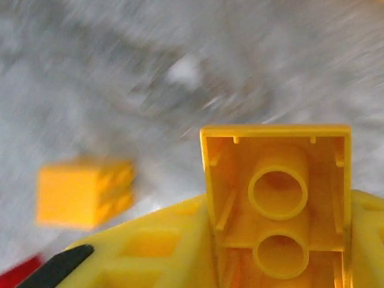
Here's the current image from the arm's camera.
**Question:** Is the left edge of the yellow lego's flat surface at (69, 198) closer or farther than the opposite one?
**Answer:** Farther

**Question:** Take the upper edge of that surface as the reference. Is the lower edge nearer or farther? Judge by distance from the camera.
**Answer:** Farther

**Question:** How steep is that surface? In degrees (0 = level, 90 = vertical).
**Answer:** 2°

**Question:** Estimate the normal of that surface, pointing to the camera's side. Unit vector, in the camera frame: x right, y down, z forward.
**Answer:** [-0.39, 0.12, -0.91]

